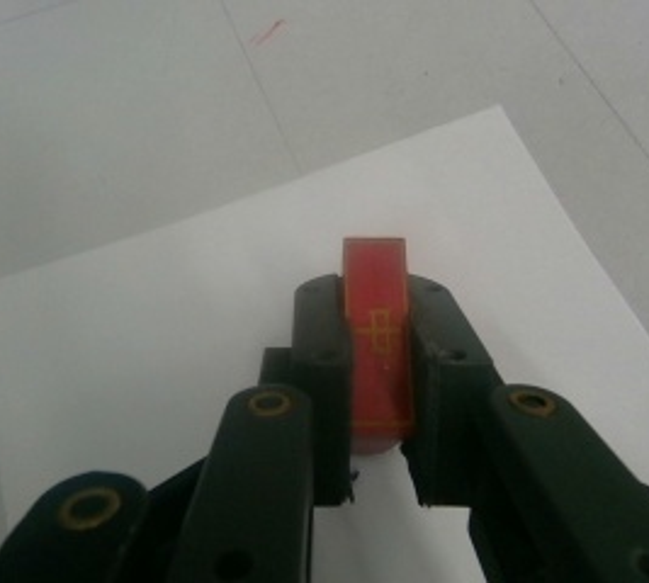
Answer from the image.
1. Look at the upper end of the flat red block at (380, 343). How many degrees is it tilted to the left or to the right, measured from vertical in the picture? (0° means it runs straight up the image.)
3° to the left
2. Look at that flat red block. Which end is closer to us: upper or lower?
the lower end
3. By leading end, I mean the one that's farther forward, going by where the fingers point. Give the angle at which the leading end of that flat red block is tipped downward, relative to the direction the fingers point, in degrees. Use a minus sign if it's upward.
-50
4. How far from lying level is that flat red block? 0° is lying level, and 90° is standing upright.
1°
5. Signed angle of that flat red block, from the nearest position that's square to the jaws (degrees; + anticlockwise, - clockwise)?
1
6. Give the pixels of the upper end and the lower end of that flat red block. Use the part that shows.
(373, 237) and (386, 452)
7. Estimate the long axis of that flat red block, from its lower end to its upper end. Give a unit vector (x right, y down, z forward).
[-0.02, -0.93, 0.37]
